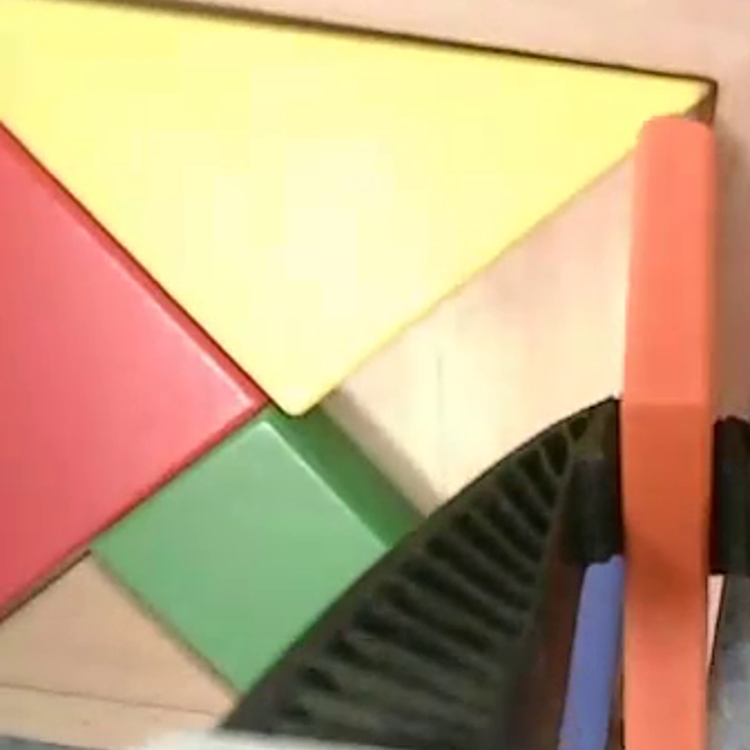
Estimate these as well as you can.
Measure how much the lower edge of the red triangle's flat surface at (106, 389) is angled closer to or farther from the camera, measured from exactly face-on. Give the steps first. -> Normal (right, down, forward): (-0.33, 0.37, -0.87)
Result: farther by 26°
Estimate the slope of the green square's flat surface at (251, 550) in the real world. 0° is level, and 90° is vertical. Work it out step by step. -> Normal (right, down, forward): (-0.29, 0.41, -0.86)
Up: (-0.34, 0.37, -0.87)
Result: 4°
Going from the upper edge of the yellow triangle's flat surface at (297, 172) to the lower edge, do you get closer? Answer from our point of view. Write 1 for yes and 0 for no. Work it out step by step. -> Normal (right, down, forward): (-0.33, 0.40, -0.86)
Result: 0
